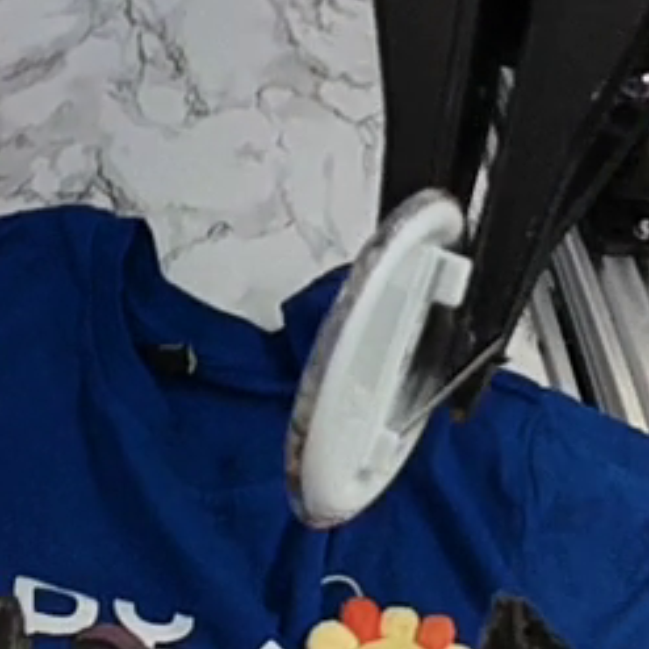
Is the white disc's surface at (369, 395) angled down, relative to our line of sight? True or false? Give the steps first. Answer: Normal (right, down, forward): [0.68, 0.23, -0.69]
Result: true
